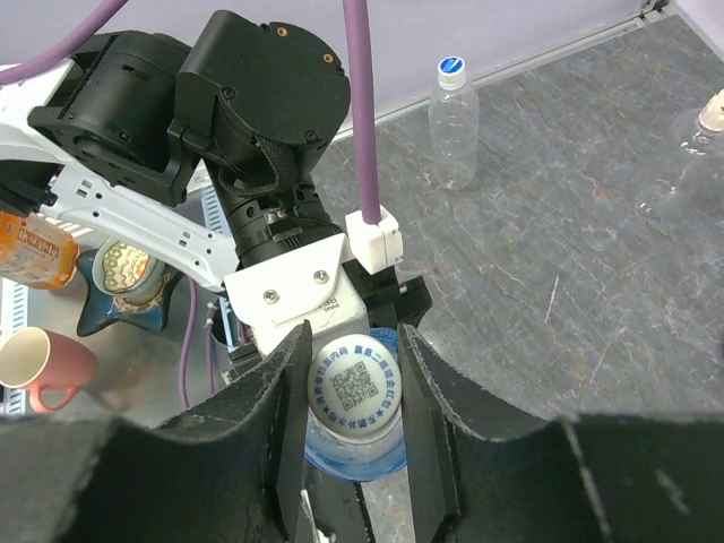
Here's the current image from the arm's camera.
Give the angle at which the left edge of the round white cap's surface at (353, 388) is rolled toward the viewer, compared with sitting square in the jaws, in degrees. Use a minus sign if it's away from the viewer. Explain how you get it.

Normal (right, down, forward): x=0.01, y=-0.24, z=-0.97
Line between the fingertips: x=1.00, y=-0.01, z=0.01
Result: 0

